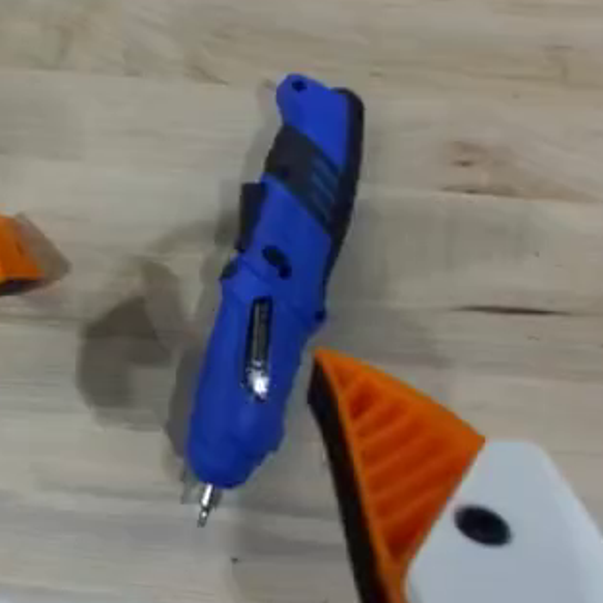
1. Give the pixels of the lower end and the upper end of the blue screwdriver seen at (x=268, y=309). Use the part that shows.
(x=204, y=526) and (x=336, y=82)
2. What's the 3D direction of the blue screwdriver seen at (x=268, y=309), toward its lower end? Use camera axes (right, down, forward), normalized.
x=-0.28, y=0.96, z=-0.05
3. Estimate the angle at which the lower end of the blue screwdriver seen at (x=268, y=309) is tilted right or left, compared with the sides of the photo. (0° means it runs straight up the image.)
left by 17 degrees
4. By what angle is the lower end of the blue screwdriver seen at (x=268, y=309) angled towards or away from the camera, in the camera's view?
towards the camera by 2 degrees
